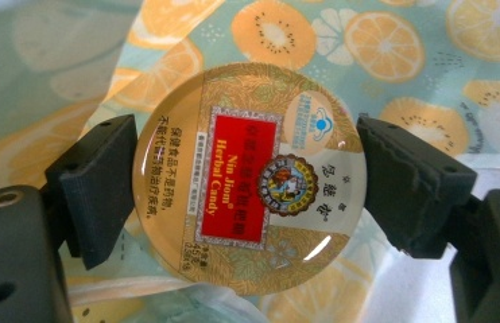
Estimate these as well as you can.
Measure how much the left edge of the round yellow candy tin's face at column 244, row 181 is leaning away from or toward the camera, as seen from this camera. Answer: Toward by 4 degrees.
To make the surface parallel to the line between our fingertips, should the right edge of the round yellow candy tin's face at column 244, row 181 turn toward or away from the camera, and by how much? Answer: 0 degrees.
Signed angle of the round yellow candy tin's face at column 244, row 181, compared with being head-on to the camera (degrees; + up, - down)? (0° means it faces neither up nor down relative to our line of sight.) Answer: -4
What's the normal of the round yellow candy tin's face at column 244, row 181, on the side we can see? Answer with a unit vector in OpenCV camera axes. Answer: (0.09, 0.01, -1.00)
